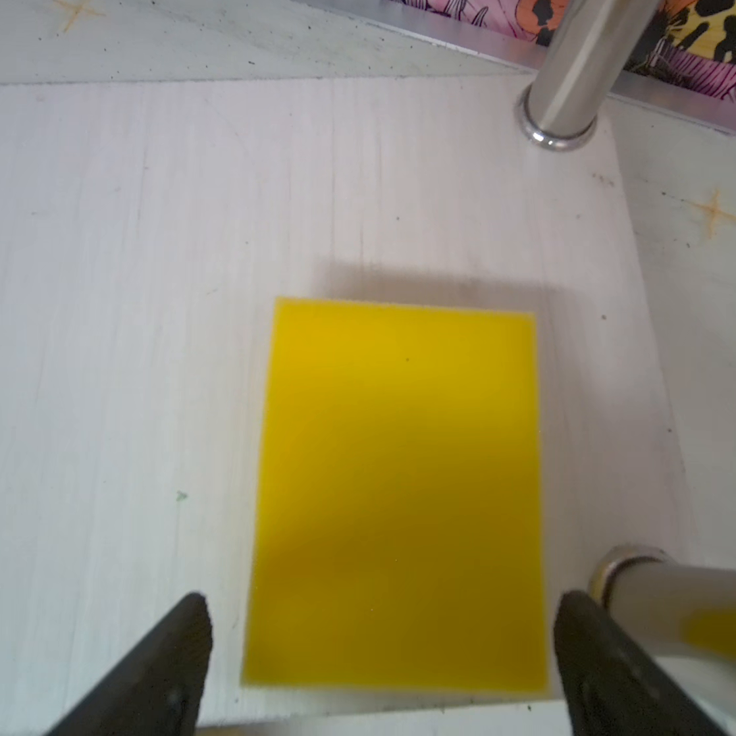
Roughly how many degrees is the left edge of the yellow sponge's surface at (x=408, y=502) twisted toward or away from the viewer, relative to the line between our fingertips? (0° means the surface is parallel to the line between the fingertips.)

Toward the viewer by 2 degrees

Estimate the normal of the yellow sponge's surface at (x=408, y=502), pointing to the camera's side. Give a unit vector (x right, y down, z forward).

[0.00, -0.25, -0.97]

